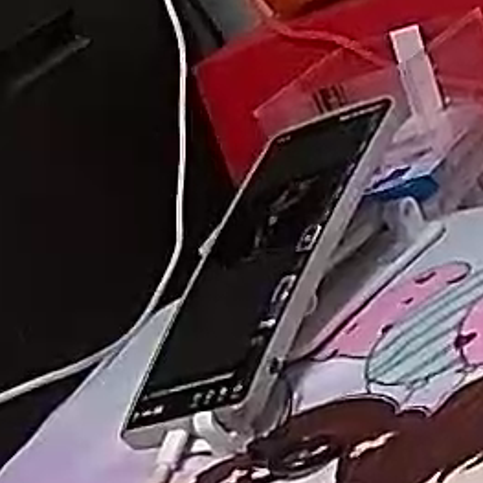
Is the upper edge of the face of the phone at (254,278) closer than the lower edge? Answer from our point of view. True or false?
false
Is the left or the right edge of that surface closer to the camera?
the right edge
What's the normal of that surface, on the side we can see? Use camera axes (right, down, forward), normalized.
x=-0.63, y=-0.63, z=-0.46
